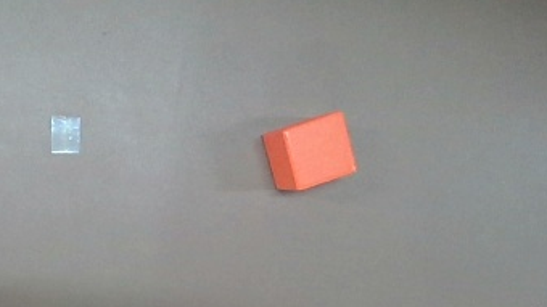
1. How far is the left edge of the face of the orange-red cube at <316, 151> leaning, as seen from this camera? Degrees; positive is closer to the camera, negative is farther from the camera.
20
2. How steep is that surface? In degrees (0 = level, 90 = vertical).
4 deg
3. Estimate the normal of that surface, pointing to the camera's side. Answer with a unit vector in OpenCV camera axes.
x=0.28, y=0.00, z=-0.96
